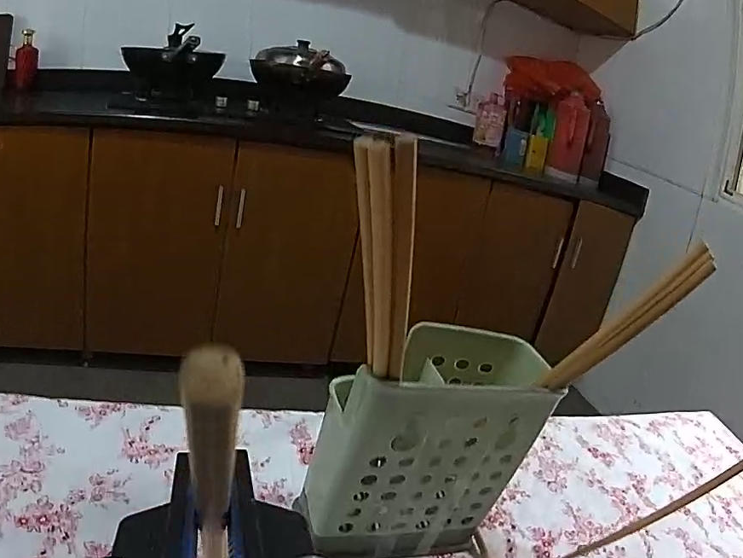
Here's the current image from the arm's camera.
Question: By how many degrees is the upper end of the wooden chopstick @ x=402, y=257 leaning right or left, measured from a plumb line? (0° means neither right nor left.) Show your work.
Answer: Ends: upper x=403, y=135; lower x=395, y=379
Axis, lower to upper (right, down, forward): [-0.01, -0.73, -0.69]
Up: [0.25, -0.91, -0.33]
Result: Left by 11 degrees.

